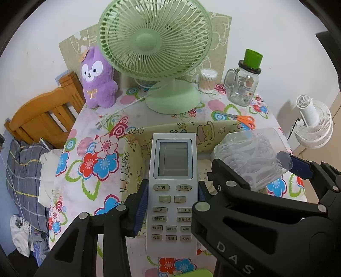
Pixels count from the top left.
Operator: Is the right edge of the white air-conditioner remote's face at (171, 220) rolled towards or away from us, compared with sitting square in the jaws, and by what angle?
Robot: 3° towards
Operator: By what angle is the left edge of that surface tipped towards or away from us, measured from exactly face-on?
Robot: 3° away
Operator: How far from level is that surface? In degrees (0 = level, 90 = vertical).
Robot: 16°
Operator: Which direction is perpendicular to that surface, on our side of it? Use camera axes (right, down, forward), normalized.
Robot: [-0.05, -0.35, -0.94]
